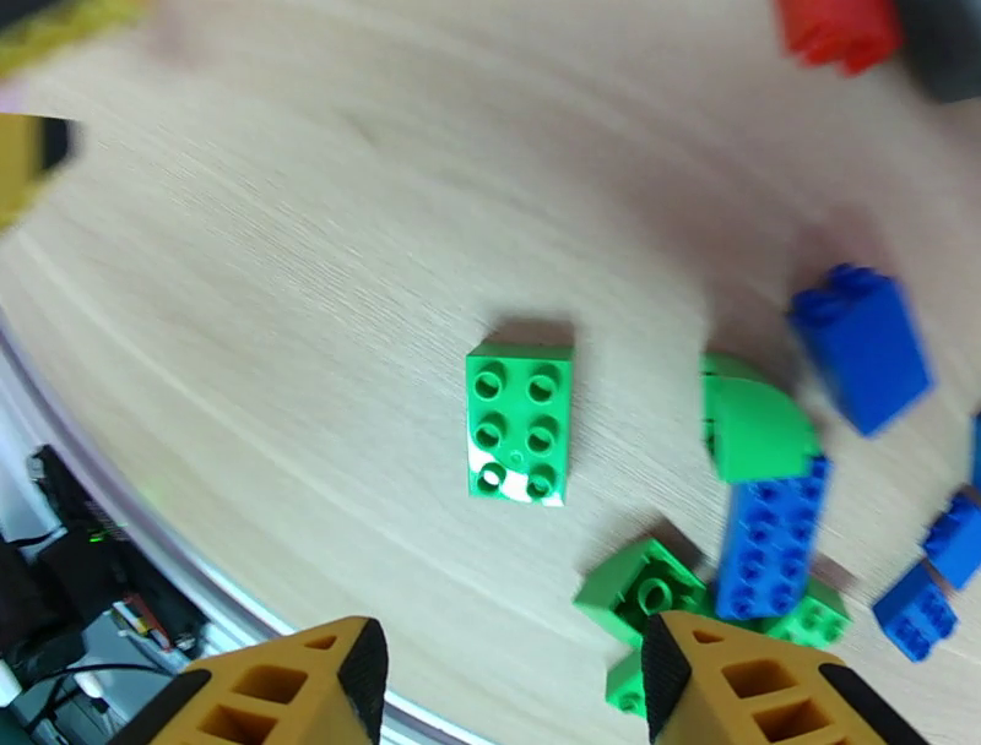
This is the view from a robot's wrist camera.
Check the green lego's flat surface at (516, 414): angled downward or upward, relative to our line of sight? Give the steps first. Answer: Normal (right, down, forward): x=-0.21, y=0.25, z=-0.95
Result: down
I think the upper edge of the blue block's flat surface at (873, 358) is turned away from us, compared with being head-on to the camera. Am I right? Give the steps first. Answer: Normal (right, down, forward): x=-0.22, y=0.26, z=-0.94
Result: nope
